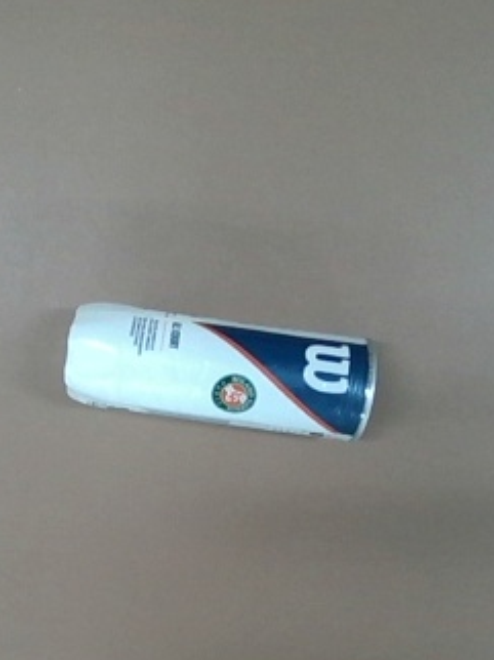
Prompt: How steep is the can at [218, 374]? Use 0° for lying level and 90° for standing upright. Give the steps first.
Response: Ends: left [66, 350]; right [373, 398]
Axis, right to left (right, down, forward): (-0.99, -0.16, -0.05)
Up: (0.09, 0.03, -1.00)
Result: 2°

